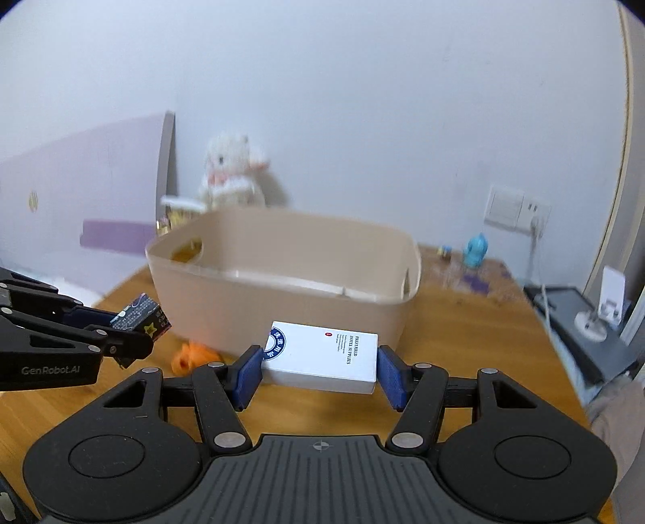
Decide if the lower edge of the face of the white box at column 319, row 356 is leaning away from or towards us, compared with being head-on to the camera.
towards

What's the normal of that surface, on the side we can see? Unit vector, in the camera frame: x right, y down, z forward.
(0.07, -0.77, -0.63)

